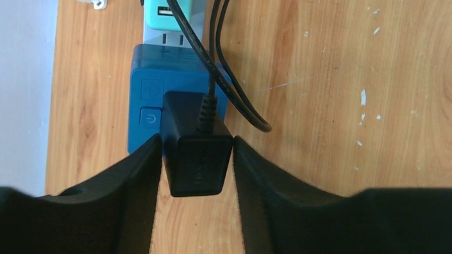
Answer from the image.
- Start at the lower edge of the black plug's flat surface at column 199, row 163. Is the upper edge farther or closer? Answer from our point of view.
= closer
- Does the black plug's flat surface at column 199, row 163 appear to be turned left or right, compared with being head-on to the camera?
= right
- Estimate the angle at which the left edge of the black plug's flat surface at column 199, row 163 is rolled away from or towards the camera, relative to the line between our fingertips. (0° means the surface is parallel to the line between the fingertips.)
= 13° towards
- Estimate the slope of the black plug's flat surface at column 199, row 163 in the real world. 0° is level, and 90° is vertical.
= 60°
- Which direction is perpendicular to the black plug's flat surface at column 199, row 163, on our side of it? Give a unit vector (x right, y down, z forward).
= [0.31, 0.45, -0.84]
